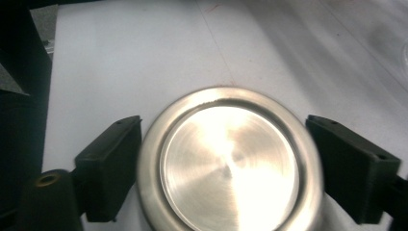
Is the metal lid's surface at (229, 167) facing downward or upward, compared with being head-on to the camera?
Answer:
Upward.
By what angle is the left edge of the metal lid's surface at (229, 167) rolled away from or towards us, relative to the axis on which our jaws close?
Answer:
Away from us by 2°.
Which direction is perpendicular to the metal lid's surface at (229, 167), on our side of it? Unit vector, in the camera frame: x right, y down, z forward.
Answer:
(-0.03, -0.54, -0.84)
